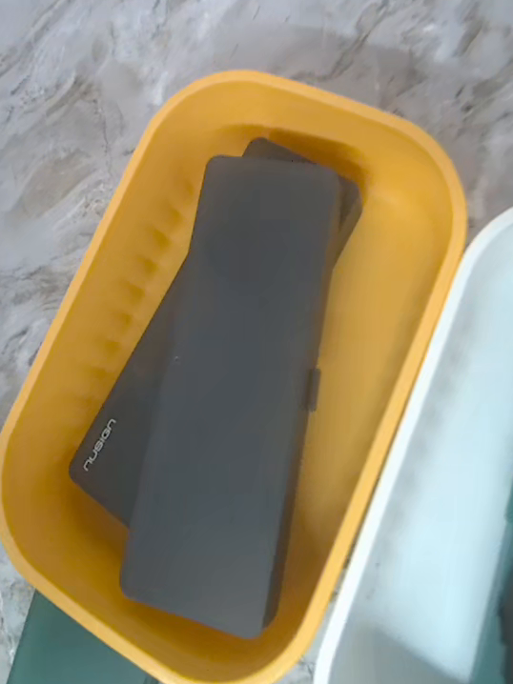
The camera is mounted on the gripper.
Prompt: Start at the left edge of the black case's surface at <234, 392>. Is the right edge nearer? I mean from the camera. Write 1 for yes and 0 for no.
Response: 1

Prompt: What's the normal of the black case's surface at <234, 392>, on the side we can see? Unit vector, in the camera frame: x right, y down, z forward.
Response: [-0.23, -0.11, -0.97]

